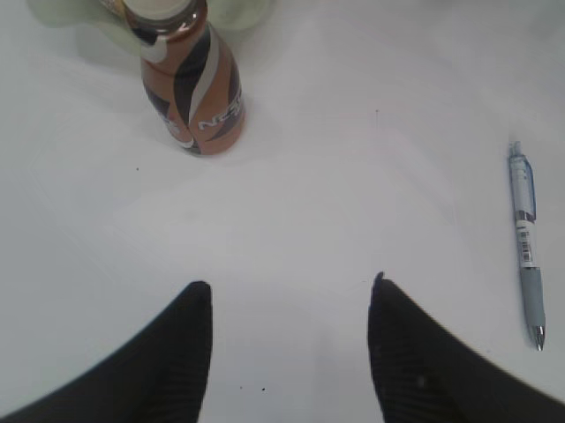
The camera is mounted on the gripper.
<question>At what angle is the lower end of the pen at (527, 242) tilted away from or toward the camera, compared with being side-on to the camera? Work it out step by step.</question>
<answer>Ends: lower (538, 350); upper (517, 141)
Axis, upper to lower (right, down, forward): (-0.03, 0.98, -0.20)
Result: Toward by 8°</answer>
